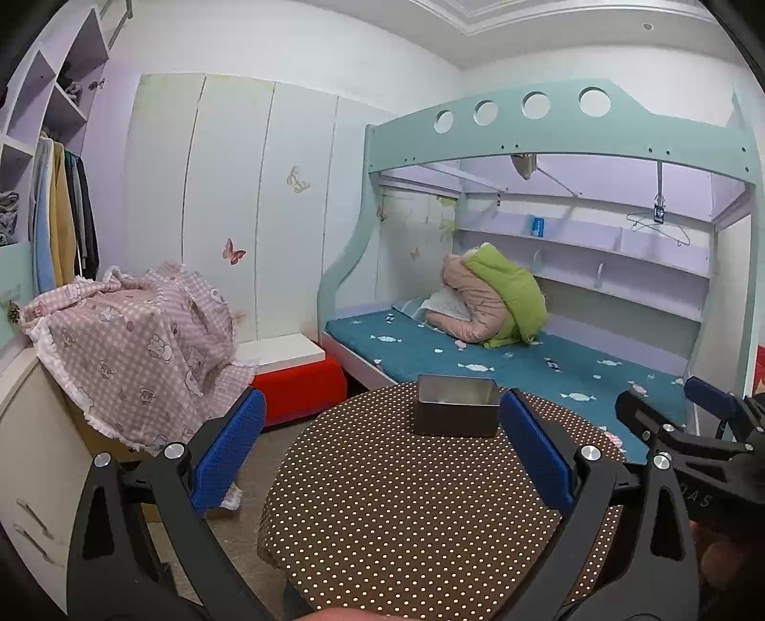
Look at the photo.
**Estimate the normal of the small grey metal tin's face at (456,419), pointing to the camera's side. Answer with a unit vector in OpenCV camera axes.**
(-0.12, 0.27, -0.95)

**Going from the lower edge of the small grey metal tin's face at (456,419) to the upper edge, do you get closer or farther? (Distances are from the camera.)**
Closer.

